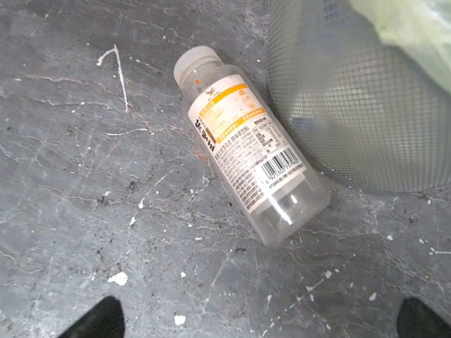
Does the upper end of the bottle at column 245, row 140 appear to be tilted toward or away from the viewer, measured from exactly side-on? away
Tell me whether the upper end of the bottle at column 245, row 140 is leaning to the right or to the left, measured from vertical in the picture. left
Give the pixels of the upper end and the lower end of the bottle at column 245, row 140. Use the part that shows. column 187, row 50 and column 300, row 227
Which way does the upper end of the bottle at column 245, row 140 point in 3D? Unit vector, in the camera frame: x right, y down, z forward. (-0.52, -0.81, 0.26)
